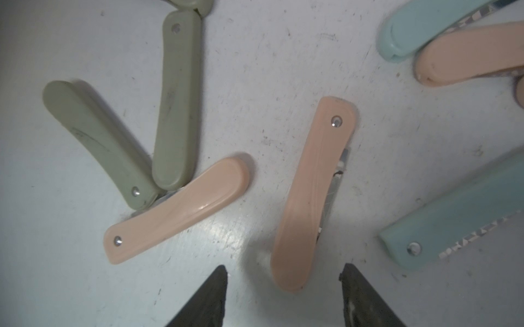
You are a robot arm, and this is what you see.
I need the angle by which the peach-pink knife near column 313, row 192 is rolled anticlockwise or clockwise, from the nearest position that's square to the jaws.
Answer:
22 deg clockwise
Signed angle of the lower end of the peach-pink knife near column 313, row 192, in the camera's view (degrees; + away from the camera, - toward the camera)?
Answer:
0
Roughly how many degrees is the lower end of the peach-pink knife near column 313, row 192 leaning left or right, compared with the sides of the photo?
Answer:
18 deg left
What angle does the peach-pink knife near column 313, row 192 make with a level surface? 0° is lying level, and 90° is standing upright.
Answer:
3 deg
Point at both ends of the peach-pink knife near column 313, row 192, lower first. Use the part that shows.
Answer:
column 282, row 288 and column 343, row 99
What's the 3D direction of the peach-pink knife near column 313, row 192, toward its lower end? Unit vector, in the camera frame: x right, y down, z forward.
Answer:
x=-0.34, y=0.94, z=-0.05
